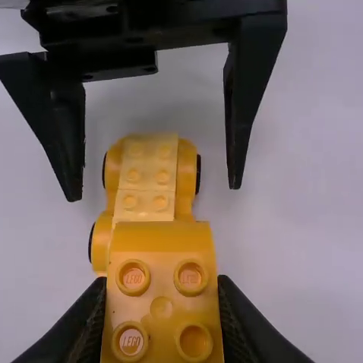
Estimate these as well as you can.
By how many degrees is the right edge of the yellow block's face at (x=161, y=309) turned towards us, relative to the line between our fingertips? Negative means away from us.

1

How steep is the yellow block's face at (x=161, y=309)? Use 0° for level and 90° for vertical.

1°.

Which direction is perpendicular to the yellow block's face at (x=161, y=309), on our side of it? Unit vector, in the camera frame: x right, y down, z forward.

(0.02, -0.45, -0.89)

